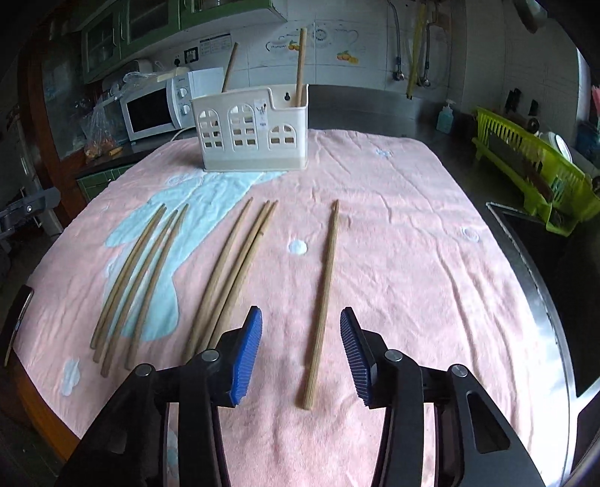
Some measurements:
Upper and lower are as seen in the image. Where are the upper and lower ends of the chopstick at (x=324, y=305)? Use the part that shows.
(x=336, y=199) and (x=306, y=410)

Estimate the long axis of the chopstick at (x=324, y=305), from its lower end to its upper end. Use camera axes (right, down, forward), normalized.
(0.18, -0.68, 0.72)

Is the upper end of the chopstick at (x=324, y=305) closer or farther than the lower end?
farther

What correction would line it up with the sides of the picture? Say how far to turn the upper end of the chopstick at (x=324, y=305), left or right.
turn it left by 8 degrees

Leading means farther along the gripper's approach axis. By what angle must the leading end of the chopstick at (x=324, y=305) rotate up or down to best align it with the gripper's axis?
turn it down by 31 degrees

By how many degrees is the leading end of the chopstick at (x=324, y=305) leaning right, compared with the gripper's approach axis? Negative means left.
12

